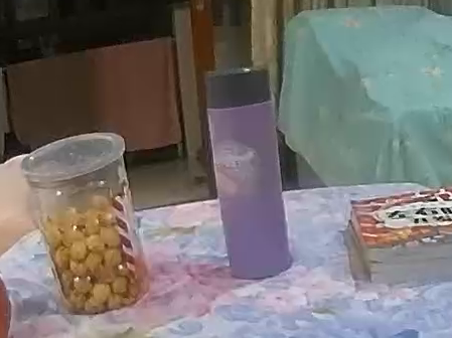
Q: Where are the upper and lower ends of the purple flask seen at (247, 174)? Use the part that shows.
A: (236, 68) and (261, 279)
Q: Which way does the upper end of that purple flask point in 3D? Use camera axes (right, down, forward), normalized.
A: (-0.13, -0.98, -0.18)
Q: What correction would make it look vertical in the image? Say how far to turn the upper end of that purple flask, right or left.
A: Turn it 7° right
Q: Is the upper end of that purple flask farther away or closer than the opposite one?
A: Closer
